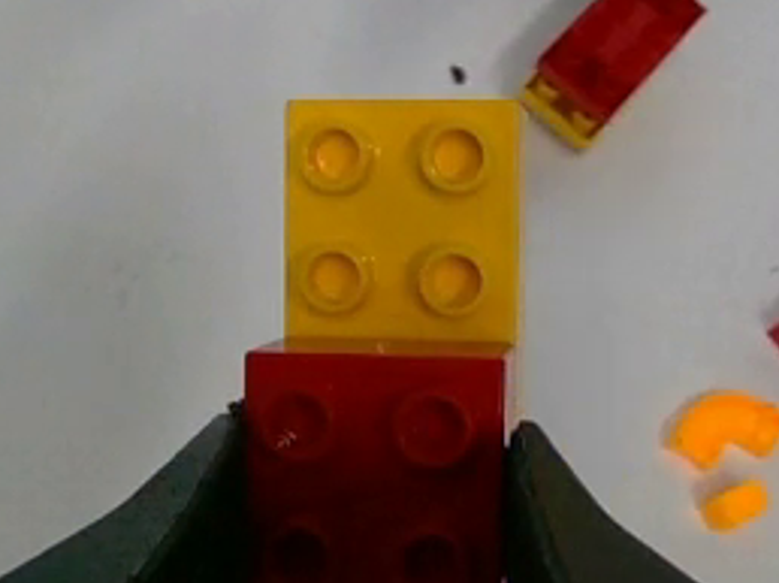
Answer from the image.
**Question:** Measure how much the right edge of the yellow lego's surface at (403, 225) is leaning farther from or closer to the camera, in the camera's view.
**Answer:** closer to the camera by 8°

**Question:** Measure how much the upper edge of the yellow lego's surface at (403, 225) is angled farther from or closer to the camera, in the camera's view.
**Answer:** farther from the camera by 4°

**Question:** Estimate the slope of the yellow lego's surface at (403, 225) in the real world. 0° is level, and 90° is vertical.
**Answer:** 30°

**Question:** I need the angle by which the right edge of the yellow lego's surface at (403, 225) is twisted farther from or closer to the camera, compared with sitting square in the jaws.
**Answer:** closer to the camera by 6°

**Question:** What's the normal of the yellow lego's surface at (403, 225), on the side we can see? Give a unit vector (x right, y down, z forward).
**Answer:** x=-0.15, y=-0.01, z=-0.99

